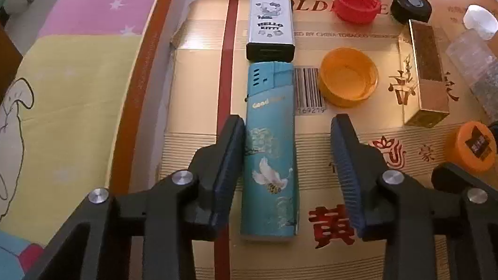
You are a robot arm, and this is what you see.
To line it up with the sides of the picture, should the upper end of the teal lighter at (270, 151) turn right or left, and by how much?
Turn it right by 1 degree

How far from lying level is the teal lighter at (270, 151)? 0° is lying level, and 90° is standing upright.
4 degrees

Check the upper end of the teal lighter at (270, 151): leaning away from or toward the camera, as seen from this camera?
Away from the camera

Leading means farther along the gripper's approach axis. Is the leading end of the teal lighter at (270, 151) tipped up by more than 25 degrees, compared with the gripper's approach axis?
Yes

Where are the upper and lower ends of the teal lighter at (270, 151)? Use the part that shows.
(269, 62) and (272, 239)

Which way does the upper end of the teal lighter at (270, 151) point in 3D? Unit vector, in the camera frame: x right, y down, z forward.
(0.03, -0.95, 0.30)

